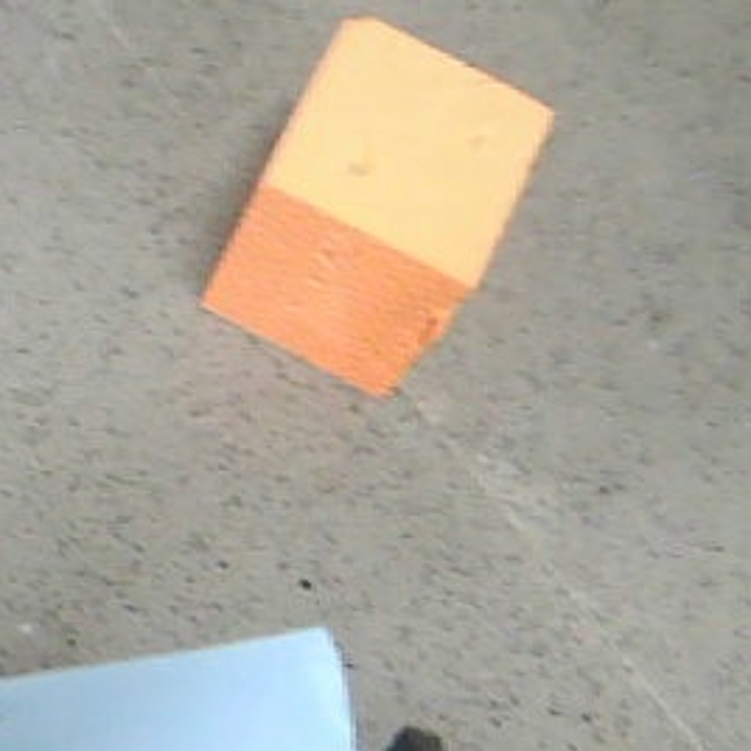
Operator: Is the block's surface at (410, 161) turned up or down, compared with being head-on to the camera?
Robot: up
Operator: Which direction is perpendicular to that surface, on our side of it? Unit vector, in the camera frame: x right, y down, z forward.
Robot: [0.36, -0.47, -0.81]
